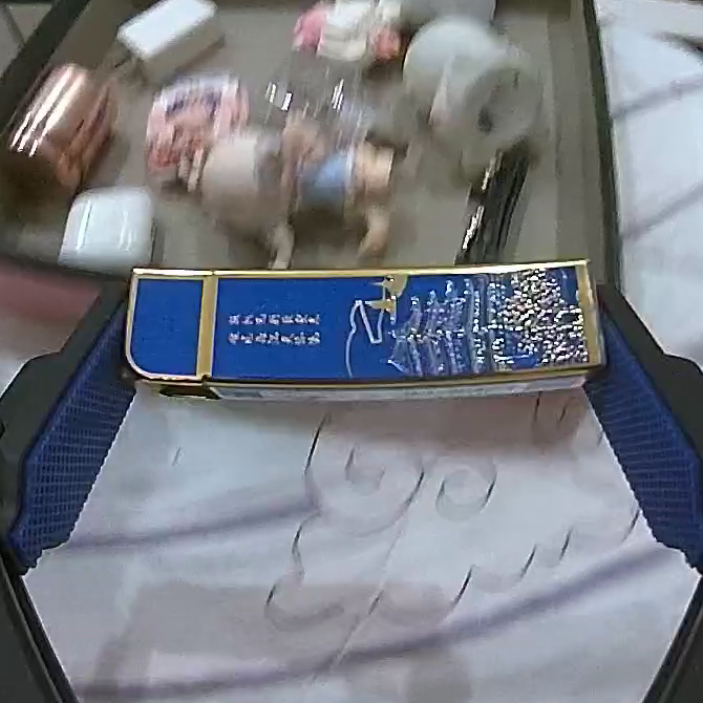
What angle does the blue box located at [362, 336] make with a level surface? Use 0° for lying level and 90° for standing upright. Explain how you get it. Ends: left [121, 327]; right [603, 326]
Axis, right to left (right, down, forward): (-1.00, 0.00, 0.03)
Up: (-0.13, -0.38, -0.92)
Result: 5°.
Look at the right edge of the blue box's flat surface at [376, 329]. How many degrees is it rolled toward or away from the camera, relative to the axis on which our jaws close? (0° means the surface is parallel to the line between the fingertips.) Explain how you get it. Normal (right, down, forward): (-0.03, -0.22, -0.97)
Line between the fingertips: (1.00, 0.00, -0.01)
Result: 2° toward.
